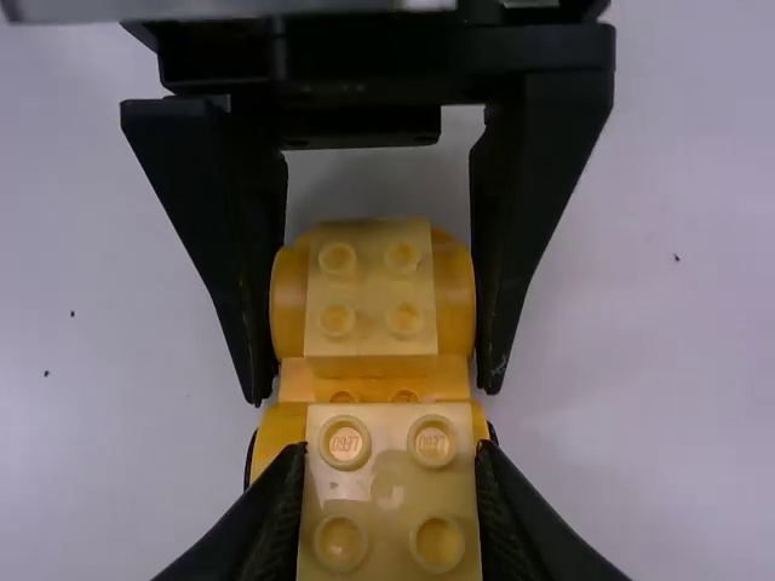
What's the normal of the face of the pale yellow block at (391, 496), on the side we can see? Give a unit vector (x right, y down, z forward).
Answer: [-0.03, -0.42, -0.91]
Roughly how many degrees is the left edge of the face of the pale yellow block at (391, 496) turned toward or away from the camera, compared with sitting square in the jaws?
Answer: 1 degree away from the camera
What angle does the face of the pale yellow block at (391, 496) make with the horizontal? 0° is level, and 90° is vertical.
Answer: 1 degree
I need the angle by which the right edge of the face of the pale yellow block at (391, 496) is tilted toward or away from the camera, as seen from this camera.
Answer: 1 degree toward the camera
